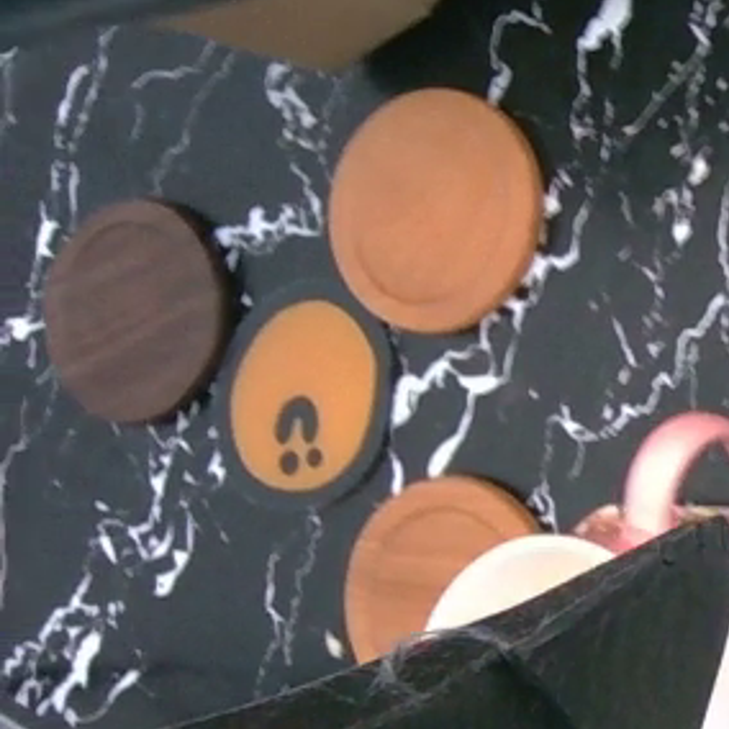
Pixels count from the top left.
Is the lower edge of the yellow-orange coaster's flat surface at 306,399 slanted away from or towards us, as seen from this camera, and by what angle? 3 degrees towards us.
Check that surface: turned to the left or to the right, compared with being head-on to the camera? To the left.
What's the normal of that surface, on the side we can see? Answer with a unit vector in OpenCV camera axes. x=-0.73, y=-0.05, z=-0.69
